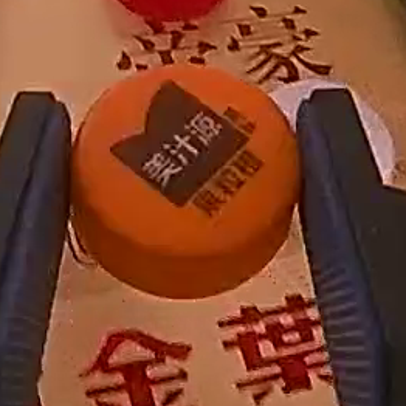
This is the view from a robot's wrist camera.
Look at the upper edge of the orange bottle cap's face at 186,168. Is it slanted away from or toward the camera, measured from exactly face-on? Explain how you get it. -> Normal (right, down, forward): [0.03, -0.43, -0.90]
Result: Away.
